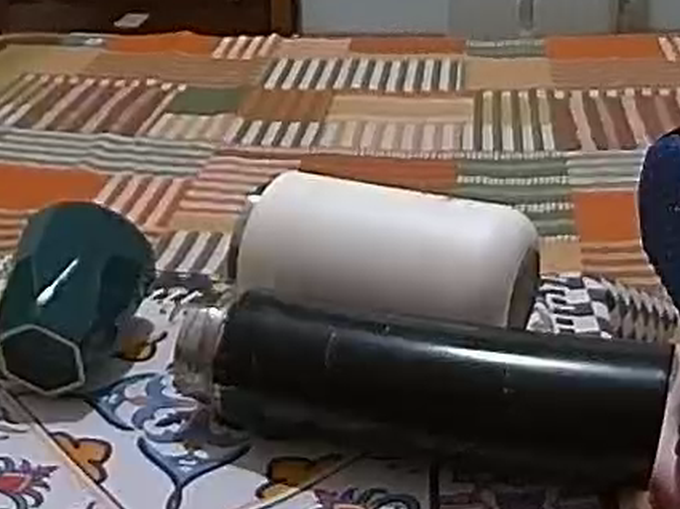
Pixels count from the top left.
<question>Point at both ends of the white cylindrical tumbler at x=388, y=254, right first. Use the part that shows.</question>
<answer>x=539, y=277 and x=236, y=225</answer>
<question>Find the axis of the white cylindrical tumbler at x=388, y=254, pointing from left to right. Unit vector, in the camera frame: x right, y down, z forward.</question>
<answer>[0.92, 0.19, -0.36]</answer>
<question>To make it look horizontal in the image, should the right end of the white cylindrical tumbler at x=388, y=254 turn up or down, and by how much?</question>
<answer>Turn it 10 degrees up</answer>
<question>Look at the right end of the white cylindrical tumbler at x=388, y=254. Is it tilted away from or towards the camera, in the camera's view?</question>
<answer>Towards the camera</answer>
